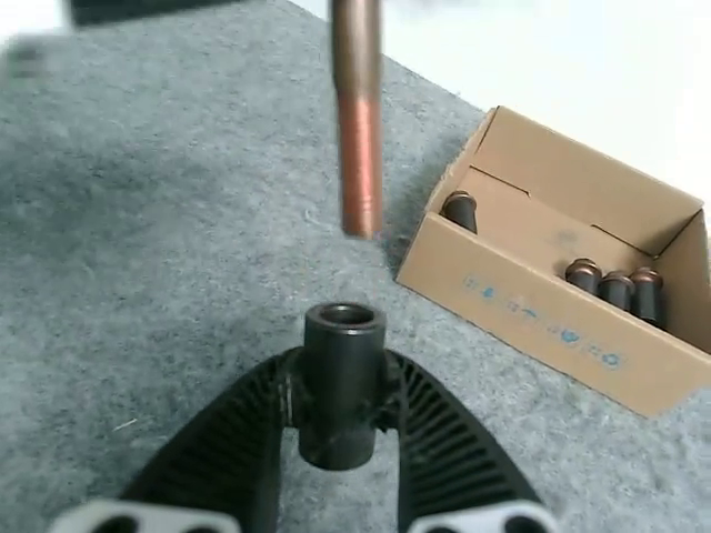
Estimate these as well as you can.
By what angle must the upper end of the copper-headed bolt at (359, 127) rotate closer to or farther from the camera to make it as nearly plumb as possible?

turn it 29 degrees closer to the camera

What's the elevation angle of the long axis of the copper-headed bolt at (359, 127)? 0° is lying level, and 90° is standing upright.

56 degrees

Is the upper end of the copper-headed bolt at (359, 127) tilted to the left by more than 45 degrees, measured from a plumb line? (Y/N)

N

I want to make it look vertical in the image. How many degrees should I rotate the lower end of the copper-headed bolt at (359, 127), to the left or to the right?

turn it 2 degrees left

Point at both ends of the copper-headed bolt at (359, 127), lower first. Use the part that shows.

(364, 238) and (354, 0)

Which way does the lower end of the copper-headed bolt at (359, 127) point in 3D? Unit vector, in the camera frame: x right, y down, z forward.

x=0.04, y=0.96, z=0.28

